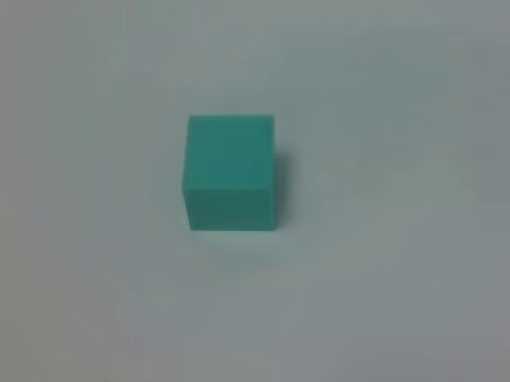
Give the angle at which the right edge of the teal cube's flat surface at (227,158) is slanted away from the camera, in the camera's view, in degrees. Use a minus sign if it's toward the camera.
-3
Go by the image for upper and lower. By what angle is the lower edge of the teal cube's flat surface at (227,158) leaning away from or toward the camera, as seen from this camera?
Toward by 32°.
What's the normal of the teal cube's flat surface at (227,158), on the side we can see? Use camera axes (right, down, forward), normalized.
(-0.01, -0.50, -0.86)
